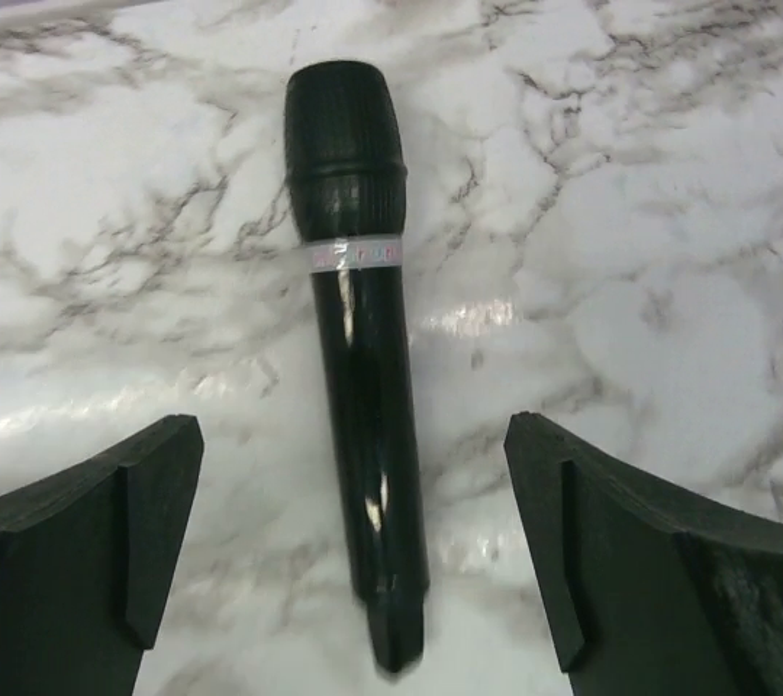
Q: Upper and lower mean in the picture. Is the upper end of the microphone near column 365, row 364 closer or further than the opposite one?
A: Closer.
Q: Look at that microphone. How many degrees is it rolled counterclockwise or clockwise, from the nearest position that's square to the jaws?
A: 7° counterclockwise.
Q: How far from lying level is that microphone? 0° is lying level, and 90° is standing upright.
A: 5°.
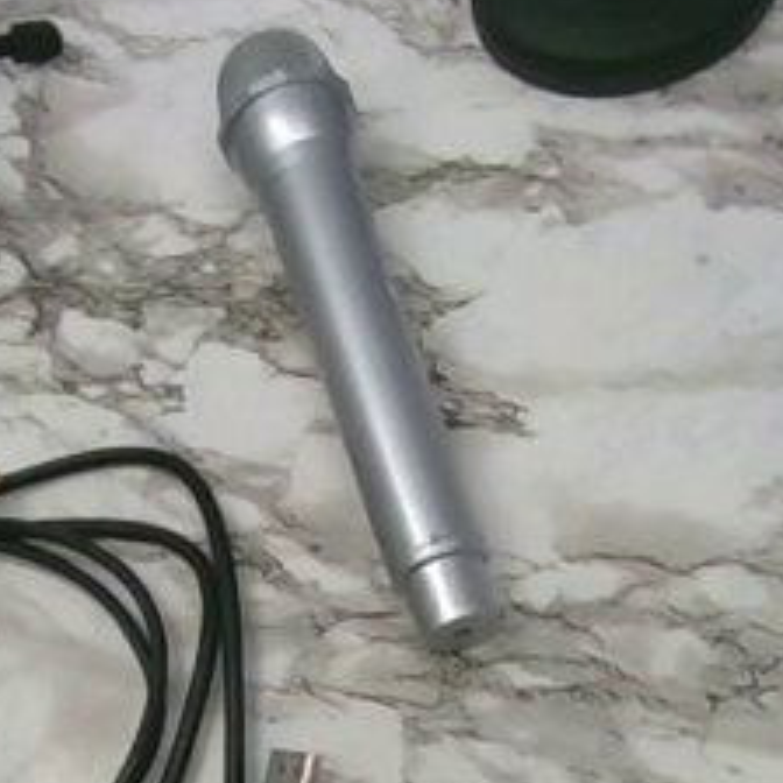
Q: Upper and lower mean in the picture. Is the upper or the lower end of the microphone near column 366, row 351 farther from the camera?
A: The upper end.
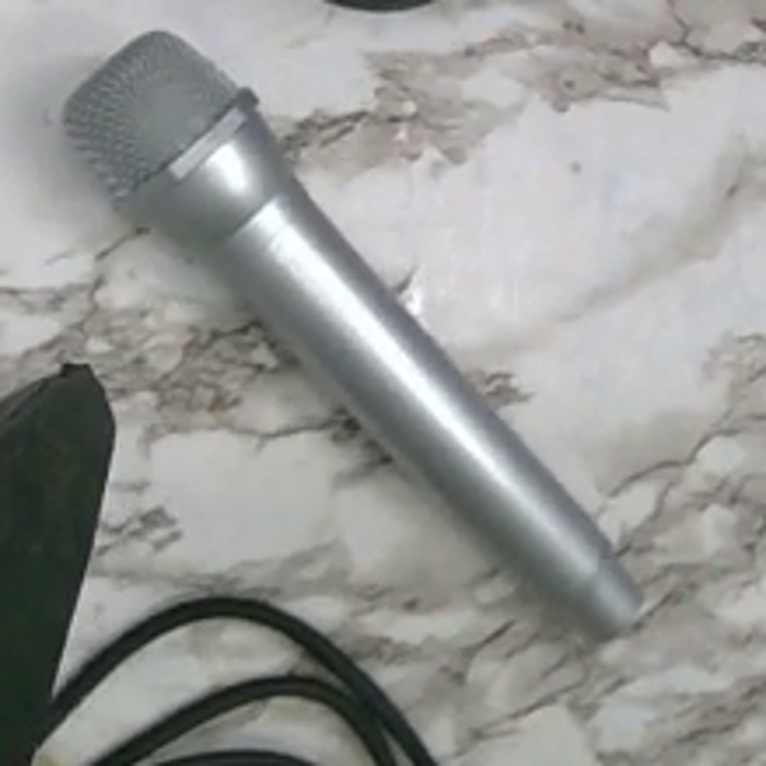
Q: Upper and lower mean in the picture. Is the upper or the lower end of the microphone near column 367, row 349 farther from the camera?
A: The lower end.
